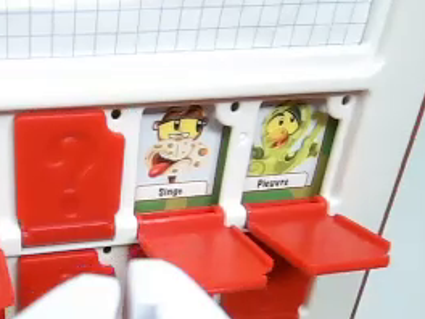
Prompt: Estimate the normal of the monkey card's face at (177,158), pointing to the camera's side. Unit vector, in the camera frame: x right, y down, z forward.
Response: x=0.42, y=0.39, z=-0.82

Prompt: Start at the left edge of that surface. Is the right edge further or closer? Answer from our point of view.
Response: further

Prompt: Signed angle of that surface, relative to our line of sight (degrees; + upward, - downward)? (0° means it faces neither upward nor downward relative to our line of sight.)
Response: -25

